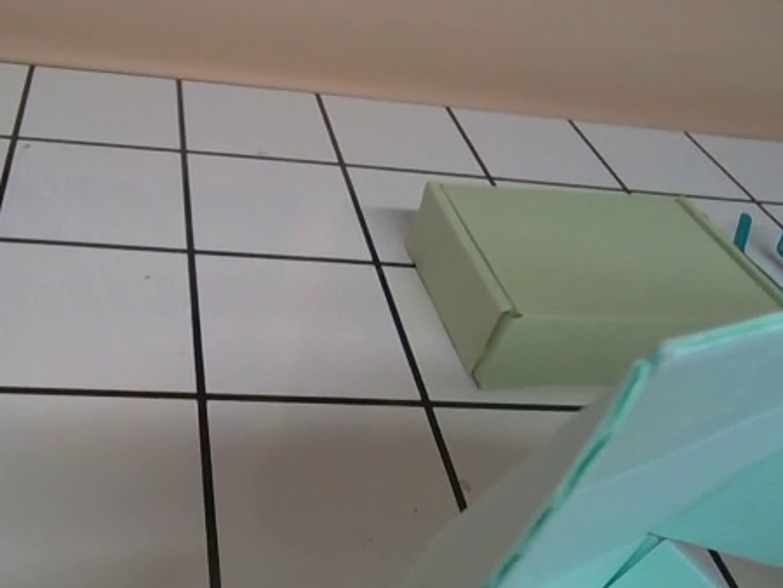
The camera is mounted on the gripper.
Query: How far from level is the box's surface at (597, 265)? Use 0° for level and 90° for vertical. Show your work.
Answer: Normal (right, down, forward): x=0.29, y=-0.76, z=-0.59
Up: x=0.29, y=-0.76, z=-0.58
Result: 1 degree
